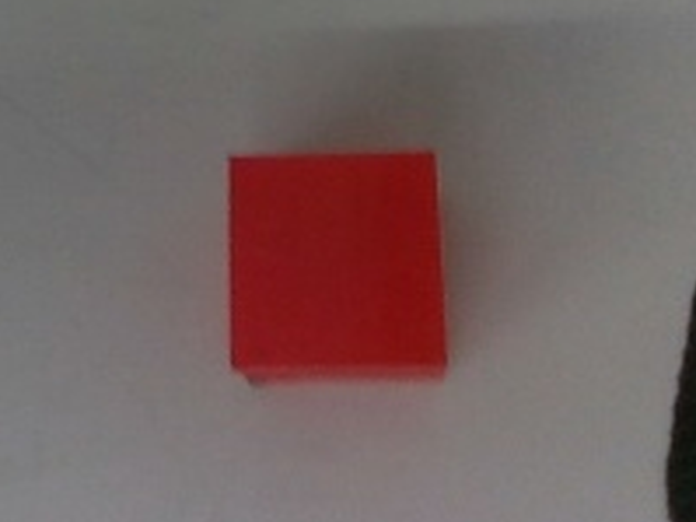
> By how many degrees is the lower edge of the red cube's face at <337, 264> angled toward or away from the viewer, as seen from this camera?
11° toward the viewer
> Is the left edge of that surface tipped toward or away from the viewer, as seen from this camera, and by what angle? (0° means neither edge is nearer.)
2° away from the viewer
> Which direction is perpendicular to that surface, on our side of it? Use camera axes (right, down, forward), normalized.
x=-0.03, y=-0.19, z=-0.98
